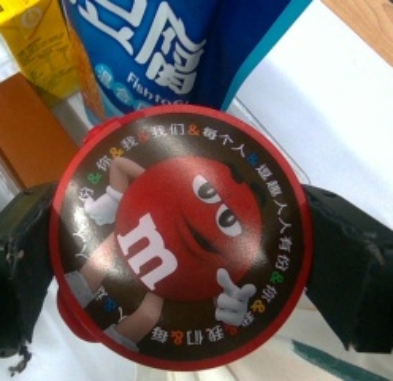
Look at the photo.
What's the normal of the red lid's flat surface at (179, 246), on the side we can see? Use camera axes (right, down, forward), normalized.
x=0.15, y=-0.06, z=-0.99
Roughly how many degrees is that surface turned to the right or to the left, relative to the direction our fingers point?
1° to the left
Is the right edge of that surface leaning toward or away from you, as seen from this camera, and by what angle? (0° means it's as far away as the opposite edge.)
6° away from me
